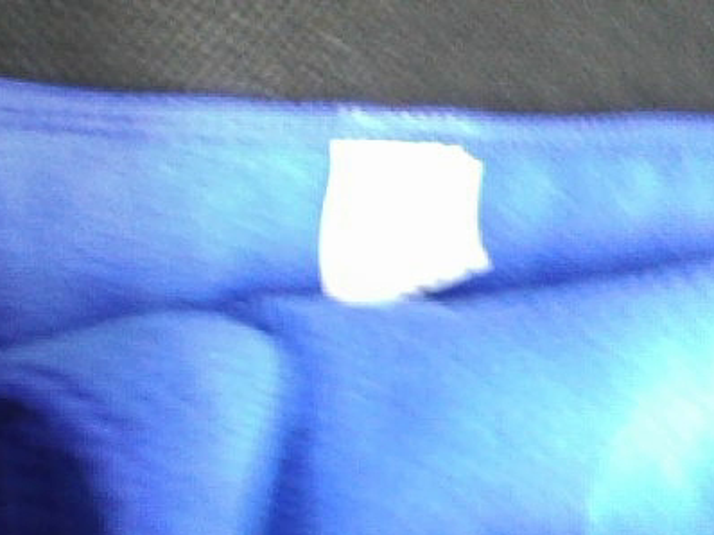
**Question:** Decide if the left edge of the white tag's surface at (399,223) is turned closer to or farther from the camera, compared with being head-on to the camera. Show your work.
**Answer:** Normal (right, down, forward): x=0.51, y=-0.09, z=-0.85
Result: Closer

